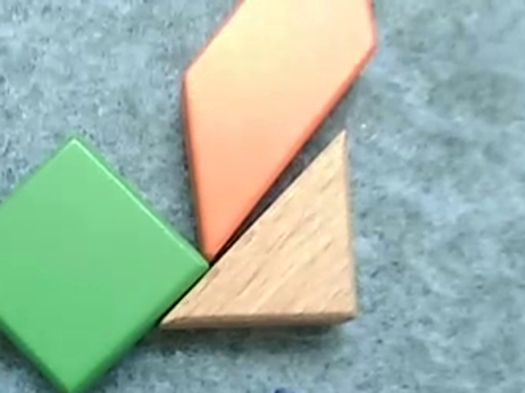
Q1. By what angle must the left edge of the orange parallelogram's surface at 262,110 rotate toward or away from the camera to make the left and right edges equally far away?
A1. Turn it away from the camera by 10°.

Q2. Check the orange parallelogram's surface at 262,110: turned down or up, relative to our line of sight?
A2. Up.

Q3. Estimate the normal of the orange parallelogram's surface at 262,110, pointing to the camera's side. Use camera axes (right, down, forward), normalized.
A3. (0.17, -0.30, -0.94)

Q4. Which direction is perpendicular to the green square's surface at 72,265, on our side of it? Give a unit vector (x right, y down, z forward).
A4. (0.19, -0.34, -0.92)

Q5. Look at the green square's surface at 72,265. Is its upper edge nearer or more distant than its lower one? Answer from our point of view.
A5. More distant.

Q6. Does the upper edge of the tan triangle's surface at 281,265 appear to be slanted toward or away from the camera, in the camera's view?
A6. Away.

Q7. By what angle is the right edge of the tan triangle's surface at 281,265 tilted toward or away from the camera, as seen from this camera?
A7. Away by 14°.

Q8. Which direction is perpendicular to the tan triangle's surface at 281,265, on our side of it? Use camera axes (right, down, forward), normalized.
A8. (0.20, -0.34, -0.92)

